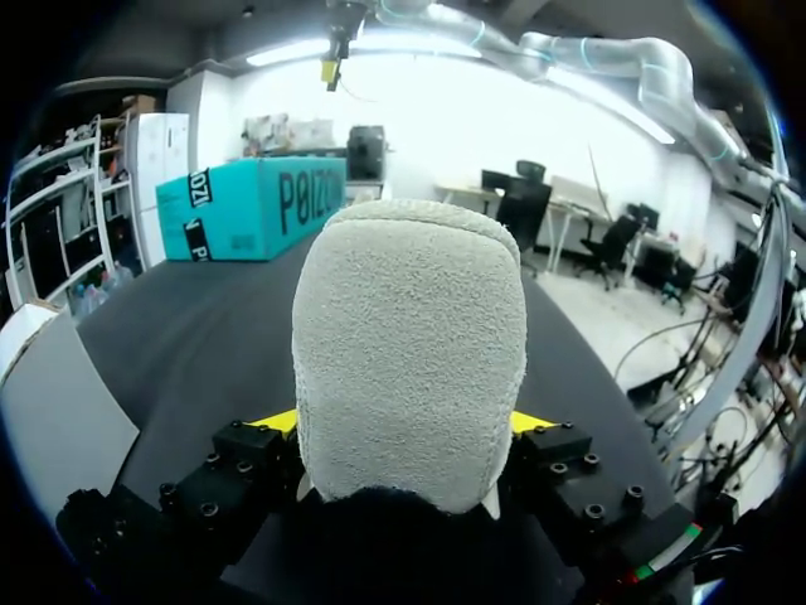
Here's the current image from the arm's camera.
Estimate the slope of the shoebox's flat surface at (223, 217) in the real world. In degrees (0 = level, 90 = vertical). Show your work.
Normal (right, down, forward): (-0.08, 0.49, -0.87)
Up: (0.06, -0.87, -0.49)
Result: 89°
